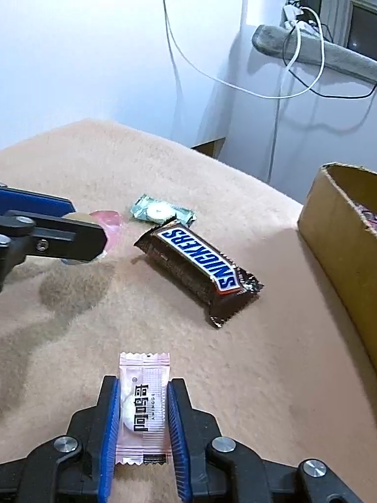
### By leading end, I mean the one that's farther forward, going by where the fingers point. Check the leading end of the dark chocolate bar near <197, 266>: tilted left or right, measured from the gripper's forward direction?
left

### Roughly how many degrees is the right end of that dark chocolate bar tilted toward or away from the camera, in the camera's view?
toward the camera by 17 degrees

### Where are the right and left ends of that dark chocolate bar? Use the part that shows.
<245, 309> and <148, 225>

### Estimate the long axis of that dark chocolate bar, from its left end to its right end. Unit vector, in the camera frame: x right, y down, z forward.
(0.72, 0.61, -0.34)

